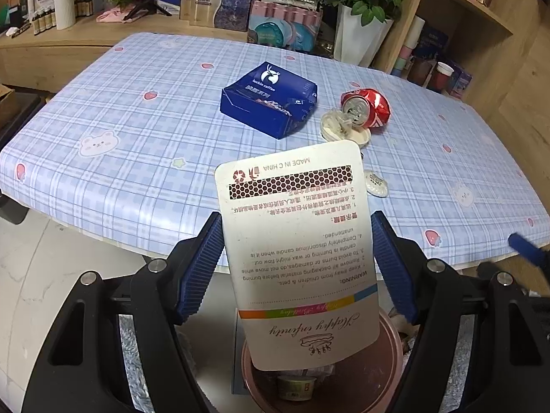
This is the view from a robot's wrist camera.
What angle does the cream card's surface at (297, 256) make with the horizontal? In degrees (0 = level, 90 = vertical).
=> 39°
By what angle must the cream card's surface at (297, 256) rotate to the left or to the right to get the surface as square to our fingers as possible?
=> turn it 6° right
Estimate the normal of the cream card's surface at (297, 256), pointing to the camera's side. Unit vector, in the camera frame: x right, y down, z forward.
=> (-0.15, 0.00, -0.99)
